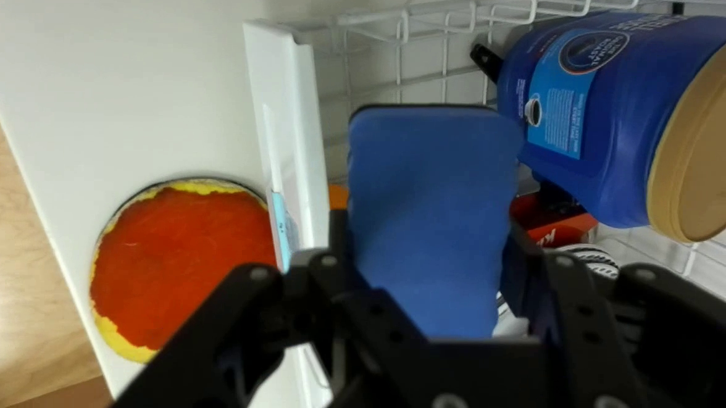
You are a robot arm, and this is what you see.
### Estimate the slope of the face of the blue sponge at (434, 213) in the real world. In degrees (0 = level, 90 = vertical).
29 degrees

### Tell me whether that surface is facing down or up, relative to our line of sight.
Down

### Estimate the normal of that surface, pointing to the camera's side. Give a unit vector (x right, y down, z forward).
[0.04, 0.20, -0.98]

